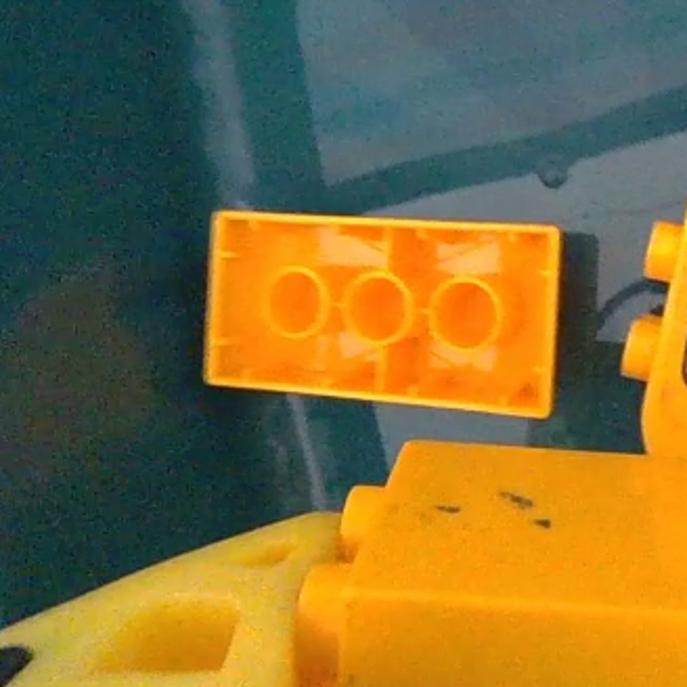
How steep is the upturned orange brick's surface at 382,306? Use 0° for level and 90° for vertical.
2°
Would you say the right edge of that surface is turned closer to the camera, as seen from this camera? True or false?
True
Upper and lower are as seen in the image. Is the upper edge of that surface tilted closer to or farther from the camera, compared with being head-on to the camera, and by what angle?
1° closer to the camera
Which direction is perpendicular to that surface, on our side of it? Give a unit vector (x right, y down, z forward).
(-0.43, 0.06, -0.90)
